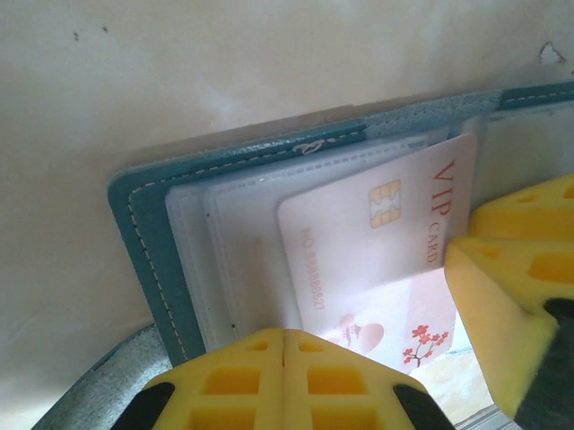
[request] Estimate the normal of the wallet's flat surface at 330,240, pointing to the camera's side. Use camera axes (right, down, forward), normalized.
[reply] (0.36, 0.38, -0.85)
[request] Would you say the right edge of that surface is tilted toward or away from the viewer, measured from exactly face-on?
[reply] away
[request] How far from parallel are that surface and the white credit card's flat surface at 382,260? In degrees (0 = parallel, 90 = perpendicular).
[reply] 1 degree
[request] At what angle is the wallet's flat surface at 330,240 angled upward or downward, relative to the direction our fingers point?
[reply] 1 degree up
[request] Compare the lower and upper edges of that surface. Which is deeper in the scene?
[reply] lower
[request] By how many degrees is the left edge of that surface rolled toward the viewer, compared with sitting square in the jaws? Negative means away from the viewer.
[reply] 20
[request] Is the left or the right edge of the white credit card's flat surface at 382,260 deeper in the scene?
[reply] right
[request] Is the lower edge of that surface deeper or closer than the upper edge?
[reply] deeper
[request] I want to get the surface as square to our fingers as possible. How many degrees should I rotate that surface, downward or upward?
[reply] turn it 1 degree down
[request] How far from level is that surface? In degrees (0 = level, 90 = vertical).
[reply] 3 degrees
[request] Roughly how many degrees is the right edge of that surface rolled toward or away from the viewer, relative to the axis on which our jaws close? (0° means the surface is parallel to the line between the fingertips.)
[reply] 22 degrees away
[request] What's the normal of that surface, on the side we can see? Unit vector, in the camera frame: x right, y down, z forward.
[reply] (0.38, 0.39, -0.84)
